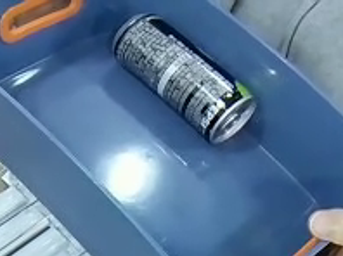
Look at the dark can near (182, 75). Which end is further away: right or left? left
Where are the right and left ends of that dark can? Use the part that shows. (240, 128) and (122, 25)
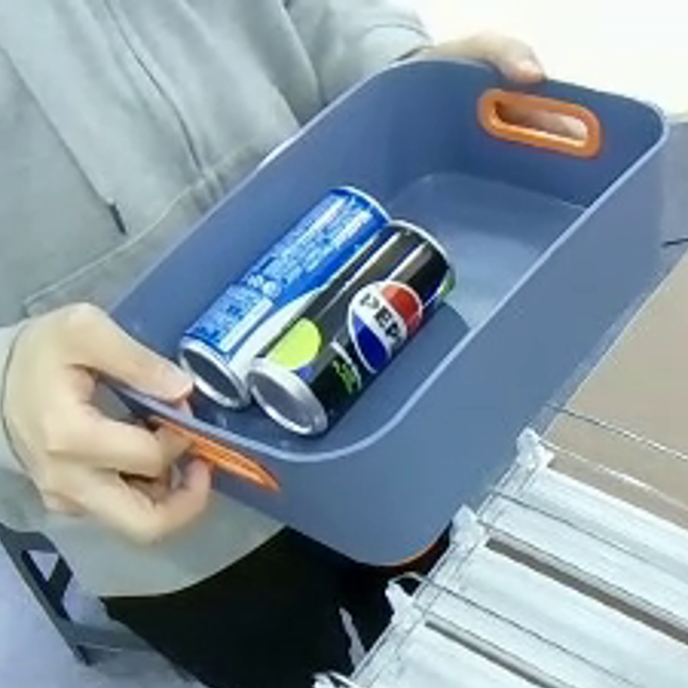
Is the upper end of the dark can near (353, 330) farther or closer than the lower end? farther
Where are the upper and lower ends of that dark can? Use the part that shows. (437, 244) and (271, 417)
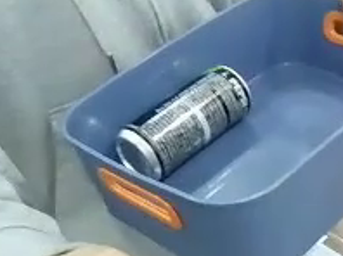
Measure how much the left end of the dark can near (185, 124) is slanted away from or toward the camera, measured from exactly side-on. 32 degrees toward
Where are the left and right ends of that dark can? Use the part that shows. (127, 168) and (245, 81)
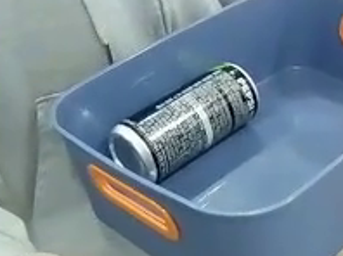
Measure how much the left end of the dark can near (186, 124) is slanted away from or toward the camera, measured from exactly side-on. 32 degrees toward
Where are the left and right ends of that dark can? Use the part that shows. (119, 167) and (254, 83)
